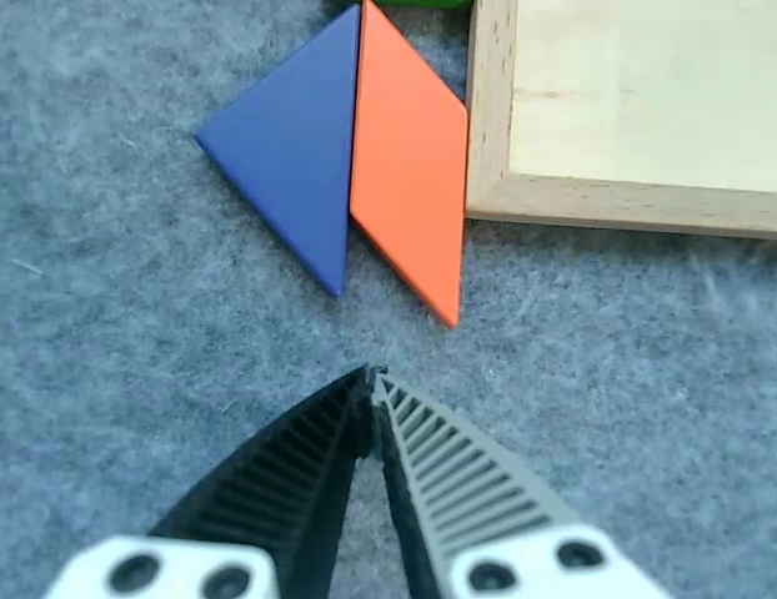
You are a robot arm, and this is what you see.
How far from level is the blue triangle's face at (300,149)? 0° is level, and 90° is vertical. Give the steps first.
Normal (right, down, forward): [0.06, -0.04, -1.00]
Up: [0.06, -0.05, -1.00]
Result: 0 deg

